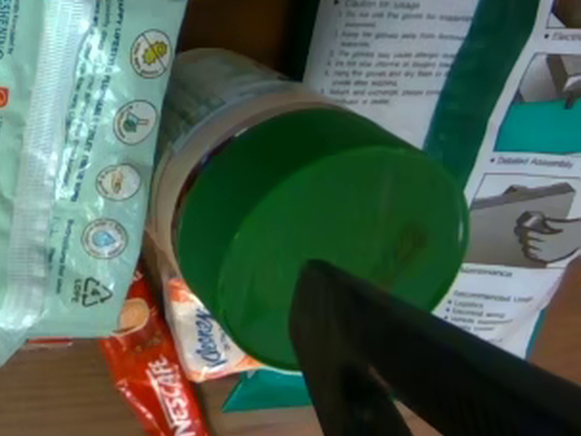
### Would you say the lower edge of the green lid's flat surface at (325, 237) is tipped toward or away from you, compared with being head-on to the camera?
Away

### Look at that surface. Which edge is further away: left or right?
Right

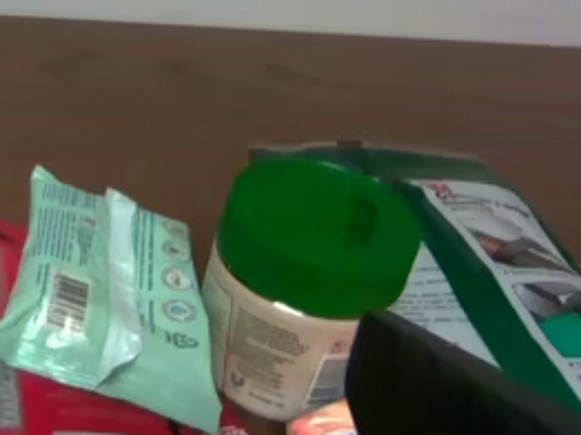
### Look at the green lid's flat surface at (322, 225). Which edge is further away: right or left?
Right

